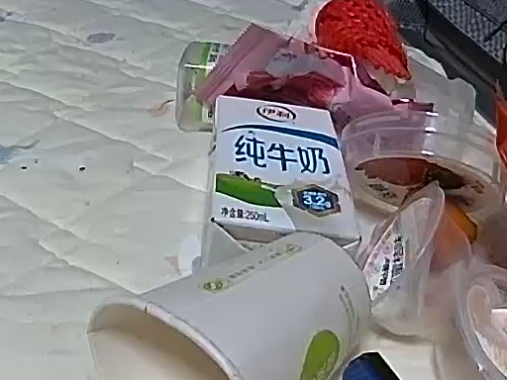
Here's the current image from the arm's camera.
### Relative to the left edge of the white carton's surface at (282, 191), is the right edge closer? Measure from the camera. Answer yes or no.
No

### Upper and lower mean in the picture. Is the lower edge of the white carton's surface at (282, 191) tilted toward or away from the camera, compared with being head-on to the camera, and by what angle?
54 degrees toward the camera

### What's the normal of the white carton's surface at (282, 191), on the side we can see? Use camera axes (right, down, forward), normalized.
[0.18, -0.79, -0.58]

